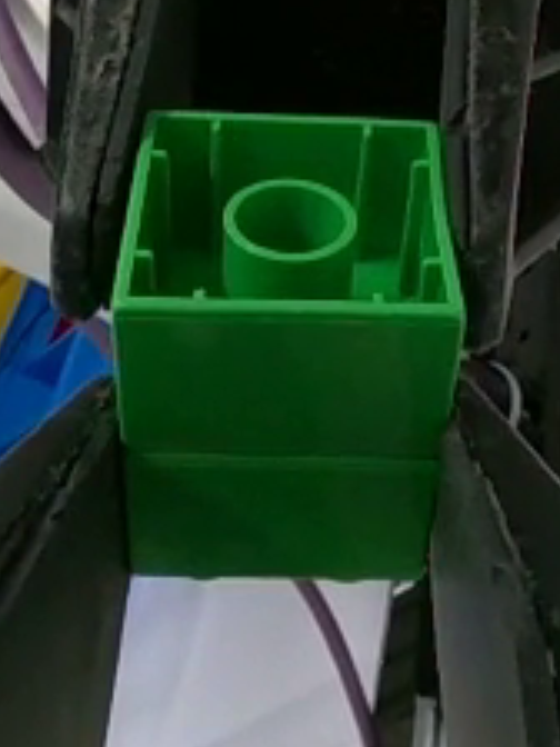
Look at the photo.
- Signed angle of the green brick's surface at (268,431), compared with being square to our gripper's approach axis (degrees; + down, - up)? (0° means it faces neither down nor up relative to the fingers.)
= -14
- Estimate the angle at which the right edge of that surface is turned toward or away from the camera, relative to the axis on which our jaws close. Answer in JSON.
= {"direction": "away", "degrees": 2}
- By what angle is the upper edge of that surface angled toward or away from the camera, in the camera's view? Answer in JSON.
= {"direction": "toward", "degrees": 44}
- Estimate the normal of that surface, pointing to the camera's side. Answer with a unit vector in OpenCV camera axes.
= (-0.01, 0.66, -0.75)
